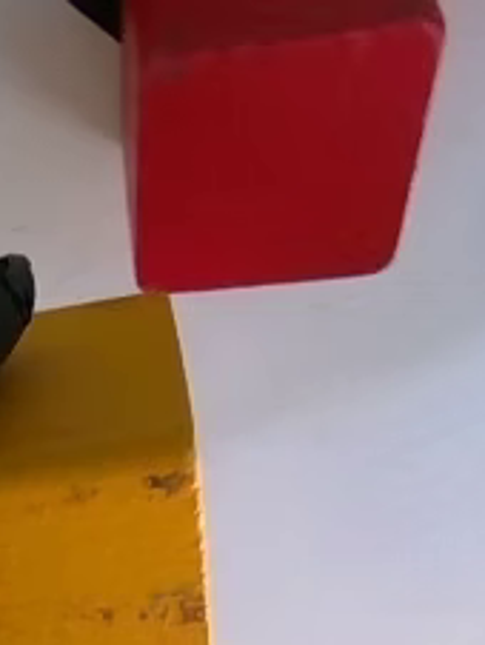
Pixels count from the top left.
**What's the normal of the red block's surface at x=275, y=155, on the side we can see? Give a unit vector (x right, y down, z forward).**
x=0.11, y=0.65, z=-0.76

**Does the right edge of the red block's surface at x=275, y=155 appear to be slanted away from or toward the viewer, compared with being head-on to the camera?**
away from the viewer

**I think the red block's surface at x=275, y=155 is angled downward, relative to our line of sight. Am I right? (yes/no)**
yes

